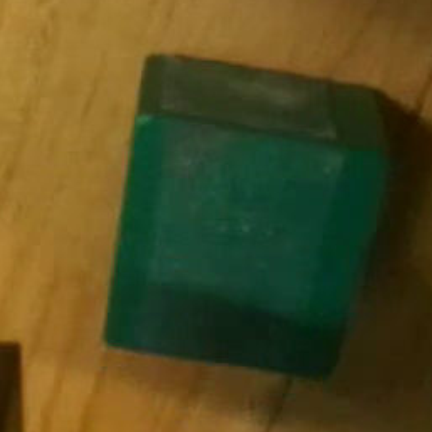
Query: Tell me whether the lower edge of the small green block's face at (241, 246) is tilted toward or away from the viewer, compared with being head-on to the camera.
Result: Away from the viewer.
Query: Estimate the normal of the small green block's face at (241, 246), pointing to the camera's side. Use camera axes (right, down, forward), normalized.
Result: (-0.04, 0.36, -0.93)
